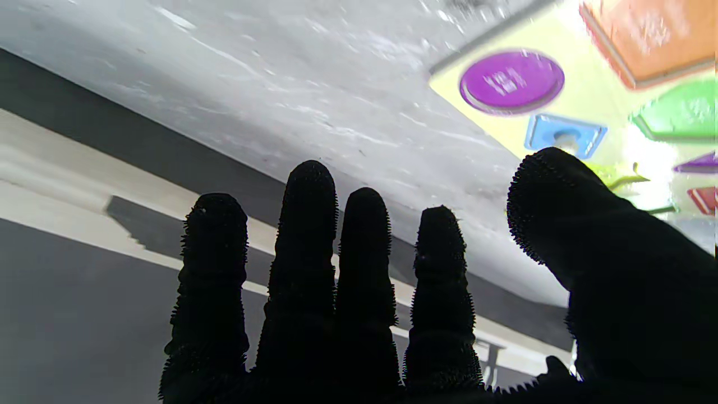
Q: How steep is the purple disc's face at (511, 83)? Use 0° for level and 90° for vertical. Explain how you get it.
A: Normal (right, down, forward): (-0.26, 0.92, -0.30)
Up: (-0.28, 0.92, -0.27)
Result: 2°
